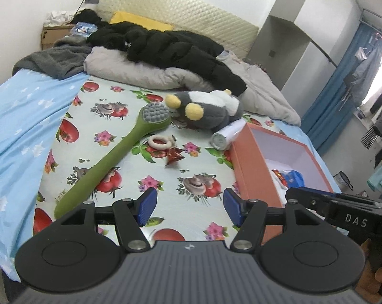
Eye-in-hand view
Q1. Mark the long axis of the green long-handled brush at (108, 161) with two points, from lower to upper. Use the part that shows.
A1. (58, 220) and (165, 105)

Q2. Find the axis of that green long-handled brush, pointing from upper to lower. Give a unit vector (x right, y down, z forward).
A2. (-0.30, 0.58, -0.76)

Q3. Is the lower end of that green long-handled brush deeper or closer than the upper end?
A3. closer

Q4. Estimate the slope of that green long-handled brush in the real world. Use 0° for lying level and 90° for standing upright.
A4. 1°

